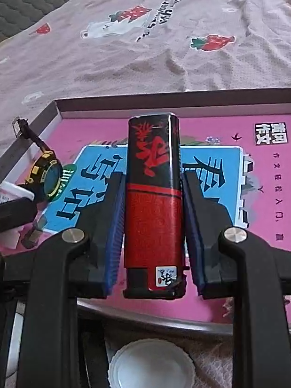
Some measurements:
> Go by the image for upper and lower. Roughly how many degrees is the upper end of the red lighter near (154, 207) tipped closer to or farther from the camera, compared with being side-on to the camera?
farther by 16 deg
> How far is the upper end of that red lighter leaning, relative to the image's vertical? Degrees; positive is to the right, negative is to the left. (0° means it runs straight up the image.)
0
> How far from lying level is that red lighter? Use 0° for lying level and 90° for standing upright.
19 deg
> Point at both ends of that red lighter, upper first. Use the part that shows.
(153, 113) and (154, 299)
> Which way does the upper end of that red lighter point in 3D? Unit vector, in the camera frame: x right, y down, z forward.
(0.01, -0.96, 0.29)
